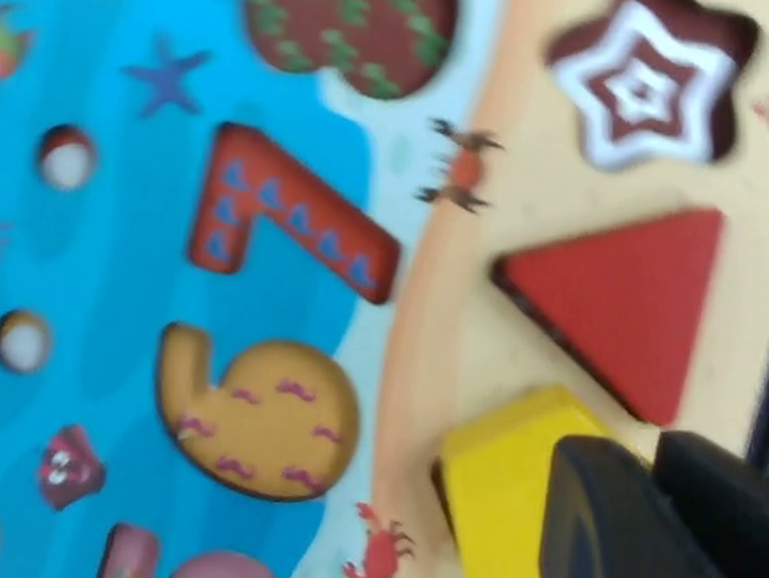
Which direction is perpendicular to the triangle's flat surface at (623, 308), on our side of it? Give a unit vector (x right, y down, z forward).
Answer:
[0.02, 0.00, -1.00]
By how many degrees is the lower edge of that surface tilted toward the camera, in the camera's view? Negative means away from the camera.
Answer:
-1
